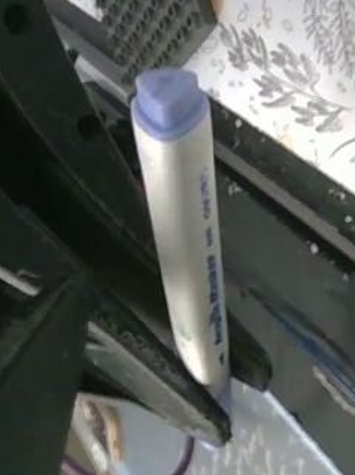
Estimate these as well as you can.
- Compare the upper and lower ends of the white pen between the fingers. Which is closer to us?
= Upper
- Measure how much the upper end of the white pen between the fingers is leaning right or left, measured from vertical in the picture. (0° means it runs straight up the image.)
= 7 degrees left
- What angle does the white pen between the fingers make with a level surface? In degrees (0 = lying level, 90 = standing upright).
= 13 degrees
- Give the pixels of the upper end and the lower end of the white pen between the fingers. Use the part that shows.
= [166, 68] and [208, 409]
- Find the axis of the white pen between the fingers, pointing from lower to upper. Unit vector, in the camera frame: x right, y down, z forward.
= [-0.09, -0.67, -0.74]
